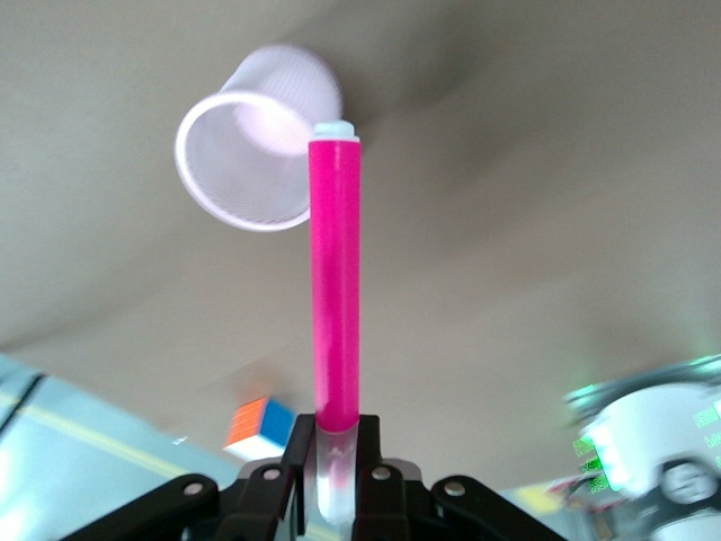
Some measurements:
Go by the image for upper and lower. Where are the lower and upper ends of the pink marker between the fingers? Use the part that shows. (338, 432) and (333, 121)
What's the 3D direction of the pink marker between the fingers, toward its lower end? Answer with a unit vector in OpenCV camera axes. x=-0.01, y=0.93, z=0.37
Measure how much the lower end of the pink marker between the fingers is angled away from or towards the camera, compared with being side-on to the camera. Away from the camera by 26 degrees.
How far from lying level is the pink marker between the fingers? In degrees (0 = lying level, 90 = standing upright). 21 degrees.
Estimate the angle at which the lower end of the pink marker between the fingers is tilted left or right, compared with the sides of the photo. Right by 1 degree.
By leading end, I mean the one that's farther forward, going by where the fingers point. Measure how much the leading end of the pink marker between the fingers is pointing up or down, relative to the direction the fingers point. Down by 72 degrees.
